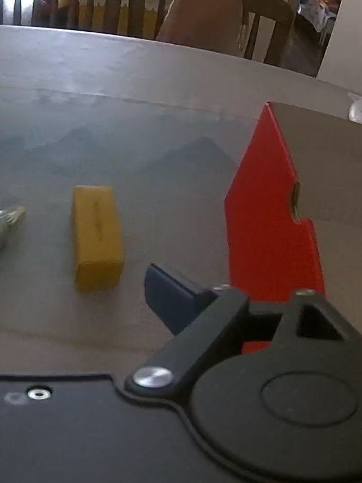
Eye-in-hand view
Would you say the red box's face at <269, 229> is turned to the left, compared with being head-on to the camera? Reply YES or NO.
YES

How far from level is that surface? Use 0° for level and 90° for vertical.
90°

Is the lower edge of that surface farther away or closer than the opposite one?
closer

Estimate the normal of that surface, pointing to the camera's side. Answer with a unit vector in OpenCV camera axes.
x=-0.96, y=-0.17, z=-0.21

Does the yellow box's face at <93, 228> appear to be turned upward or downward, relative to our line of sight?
upward

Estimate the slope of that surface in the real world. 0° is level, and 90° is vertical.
0°

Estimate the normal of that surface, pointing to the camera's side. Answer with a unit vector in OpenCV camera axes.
x=0.26, y=-0.59, z=-0.76

